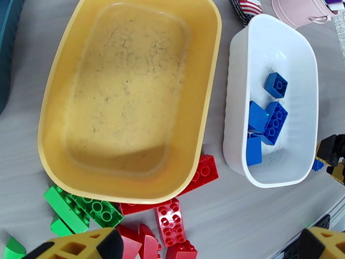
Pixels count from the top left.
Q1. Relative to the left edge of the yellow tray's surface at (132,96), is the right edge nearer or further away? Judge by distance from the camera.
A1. Further away.

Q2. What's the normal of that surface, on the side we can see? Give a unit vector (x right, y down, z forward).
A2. x=0.34, y=0.01, z=-0.94

